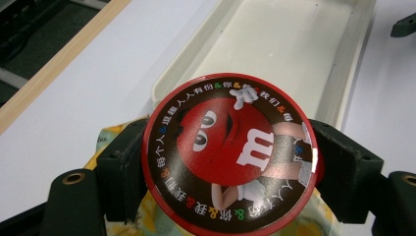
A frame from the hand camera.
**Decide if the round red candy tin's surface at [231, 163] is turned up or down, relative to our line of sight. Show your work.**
Normal (right, down, forward): (-0.03, -0.38, -0.92)
Result: Up.

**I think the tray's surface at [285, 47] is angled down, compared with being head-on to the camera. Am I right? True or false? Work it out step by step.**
Normal (right, down, forward): (-0.10, -0.46, -0.88)
Result: False.

